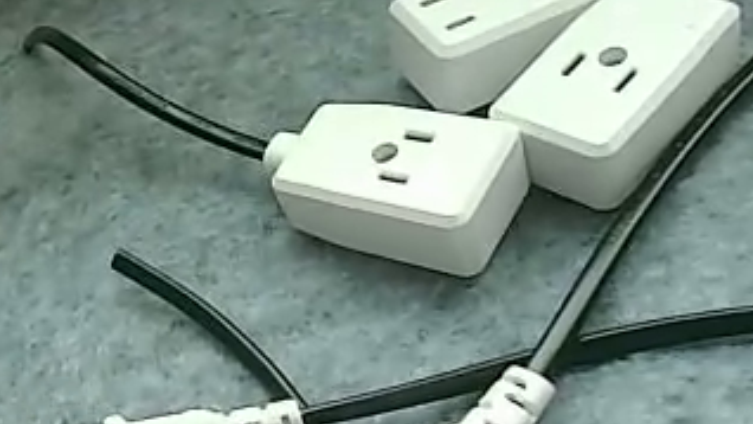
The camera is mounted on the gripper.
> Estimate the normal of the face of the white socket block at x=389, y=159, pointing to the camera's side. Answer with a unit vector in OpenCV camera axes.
x=-0.26, y=-0.65, z=-0.71
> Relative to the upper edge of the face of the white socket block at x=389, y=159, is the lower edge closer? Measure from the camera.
Yep
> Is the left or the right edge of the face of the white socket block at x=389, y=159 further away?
Left
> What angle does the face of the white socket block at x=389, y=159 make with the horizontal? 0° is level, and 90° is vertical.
3 degrees
